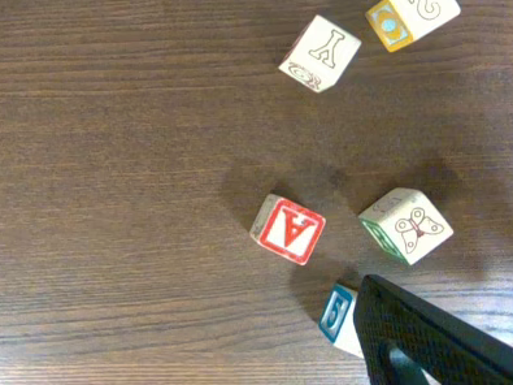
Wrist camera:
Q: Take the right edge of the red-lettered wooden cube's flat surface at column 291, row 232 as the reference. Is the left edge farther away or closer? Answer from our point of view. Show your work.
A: Normal (right, down, forward): x=0.17, y=0.07, z=-0.98
Result: Closer.
